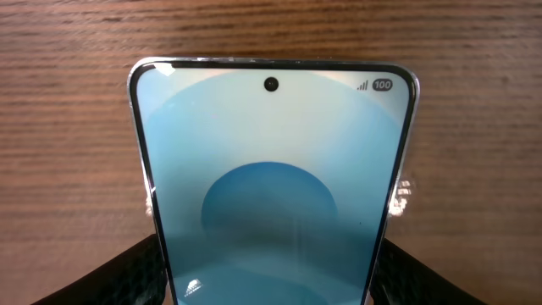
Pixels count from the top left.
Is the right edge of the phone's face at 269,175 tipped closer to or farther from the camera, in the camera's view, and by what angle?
closer by 1°

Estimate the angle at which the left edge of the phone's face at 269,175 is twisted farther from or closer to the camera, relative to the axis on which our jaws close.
farther by 1°

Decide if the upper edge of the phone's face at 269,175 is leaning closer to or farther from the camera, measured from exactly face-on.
closer

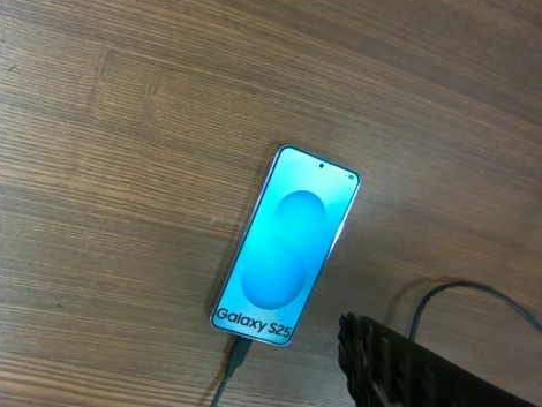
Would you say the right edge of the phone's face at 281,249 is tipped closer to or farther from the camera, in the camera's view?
farther

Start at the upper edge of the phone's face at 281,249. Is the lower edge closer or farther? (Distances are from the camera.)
farther

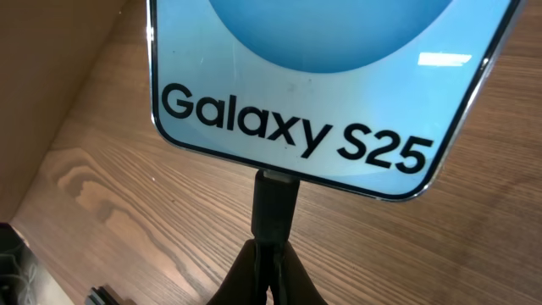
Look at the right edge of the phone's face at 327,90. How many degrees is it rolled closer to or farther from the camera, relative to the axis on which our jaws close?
closer by 11°

